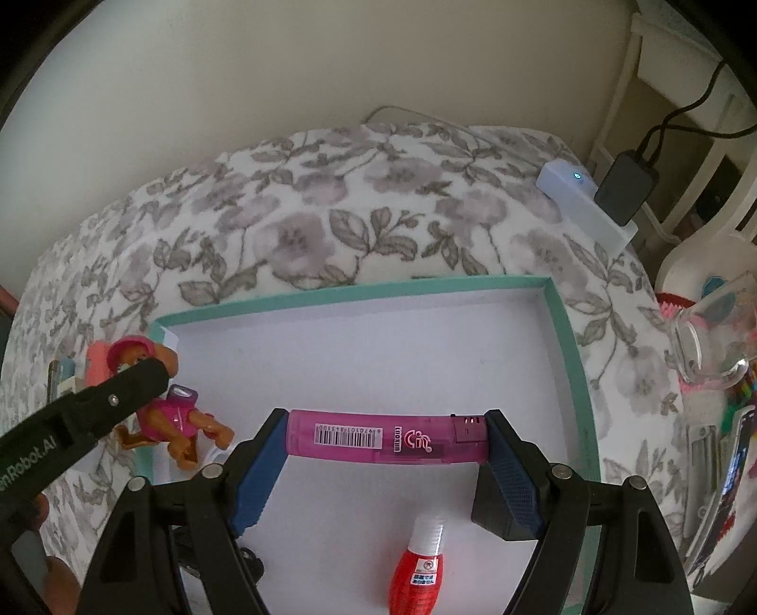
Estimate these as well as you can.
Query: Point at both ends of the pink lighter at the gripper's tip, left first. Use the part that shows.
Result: <285, 433> and <488, 440>
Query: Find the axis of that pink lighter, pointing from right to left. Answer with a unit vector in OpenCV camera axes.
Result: x=-1.00, y=-0.04, z=0.03
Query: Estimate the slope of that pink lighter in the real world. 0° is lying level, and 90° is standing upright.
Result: 3 deg
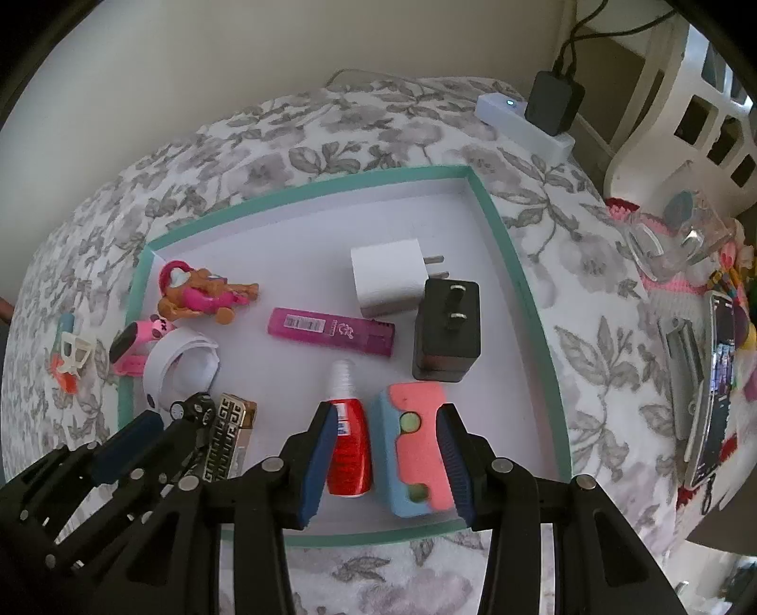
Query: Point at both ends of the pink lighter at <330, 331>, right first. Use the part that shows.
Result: <393, 342> and <268, 319>
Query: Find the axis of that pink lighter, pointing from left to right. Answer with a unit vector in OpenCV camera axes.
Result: x=0.98, y=0.16, z=-0.16
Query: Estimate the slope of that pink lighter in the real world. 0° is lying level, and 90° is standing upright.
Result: 0 deg
